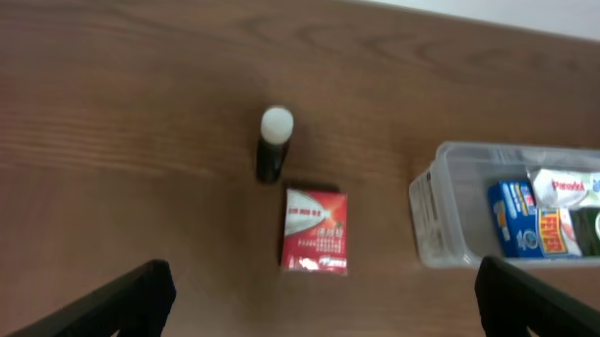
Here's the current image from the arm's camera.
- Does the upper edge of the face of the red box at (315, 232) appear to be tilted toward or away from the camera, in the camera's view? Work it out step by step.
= Normal (right, down, forward): x=0.11, y=-0.41, z=-0.91
Result: Away
